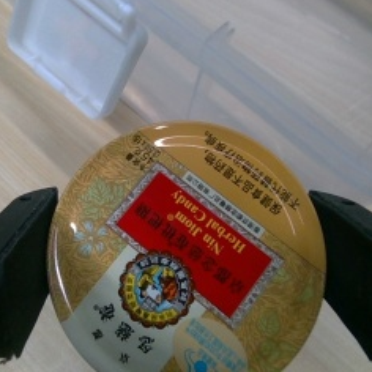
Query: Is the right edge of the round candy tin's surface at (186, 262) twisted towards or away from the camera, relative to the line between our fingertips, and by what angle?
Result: 1° towards.
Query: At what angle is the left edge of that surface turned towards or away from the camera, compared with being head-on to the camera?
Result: 6° towards.
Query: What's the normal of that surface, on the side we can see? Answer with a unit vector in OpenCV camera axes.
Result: x=0.11, y=-0.17, z=-0.98
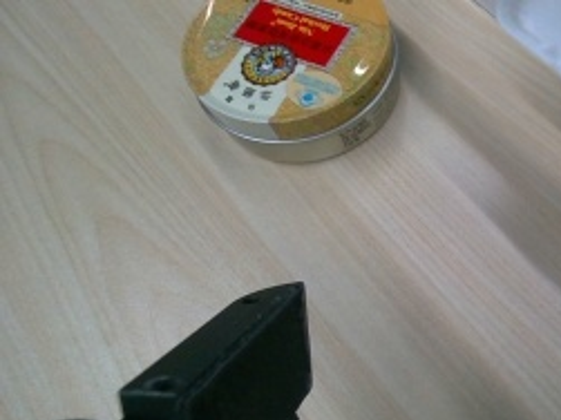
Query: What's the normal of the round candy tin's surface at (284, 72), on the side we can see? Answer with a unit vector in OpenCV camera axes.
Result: x=-0.34, y=-0.46, z=-0.82
